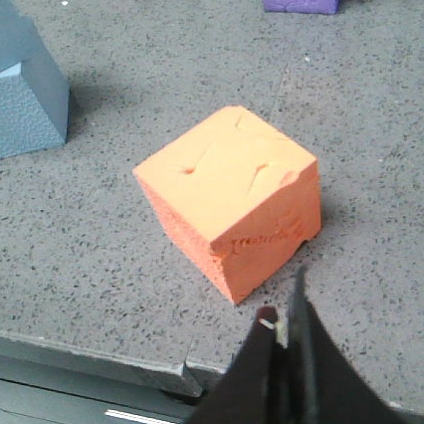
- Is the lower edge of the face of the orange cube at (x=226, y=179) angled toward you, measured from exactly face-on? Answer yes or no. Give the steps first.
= Normal (right, down, forward): x=-0.20, y=-0.59, z=-0.78
Result: Yes
